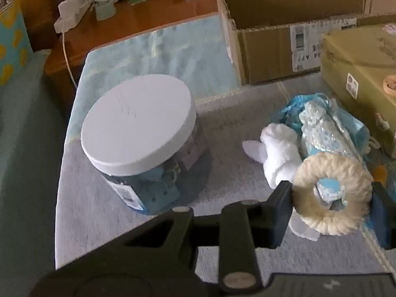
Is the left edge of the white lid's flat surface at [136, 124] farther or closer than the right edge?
Farther
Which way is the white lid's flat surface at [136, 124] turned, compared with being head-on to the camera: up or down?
Up
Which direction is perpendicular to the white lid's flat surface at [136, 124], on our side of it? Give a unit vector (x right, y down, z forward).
x=-0.25, y=-0.63, z=-0.74
